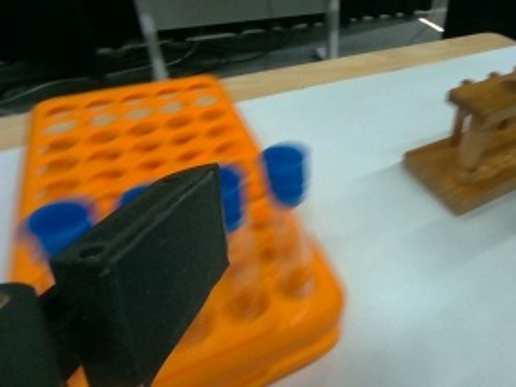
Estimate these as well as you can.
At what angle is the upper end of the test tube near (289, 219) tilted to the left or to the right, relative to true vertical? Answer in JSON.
{"direction": "left", "degrees": 1}
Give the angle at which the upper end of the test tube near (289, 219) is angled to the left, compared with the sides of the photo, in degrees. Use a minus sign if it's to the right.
5
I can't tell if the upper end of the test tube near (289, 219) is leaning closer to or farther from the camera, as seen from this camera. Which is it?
Closer.
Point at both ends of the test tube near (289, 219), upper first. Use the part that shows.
(282, 144) and (296, 297)
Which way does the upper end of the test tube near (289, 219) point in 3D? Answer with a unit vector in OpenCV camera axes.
(-0.11, -0.75, -0.65)
